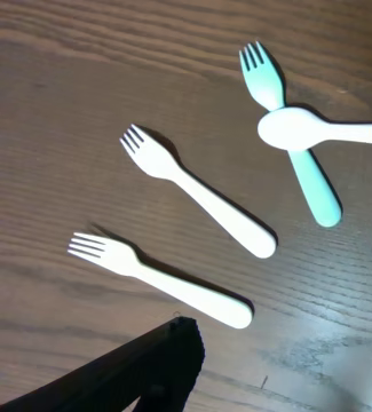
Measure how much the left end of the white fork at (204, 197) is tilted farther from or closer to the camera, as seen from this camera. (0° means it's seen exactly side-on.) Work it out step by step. Ends: left (123, 133); right (274, 252)
Axis, right to left (right, down, forward): (-0.71, -0.61, 0.35)
Result: farther by 21 deg
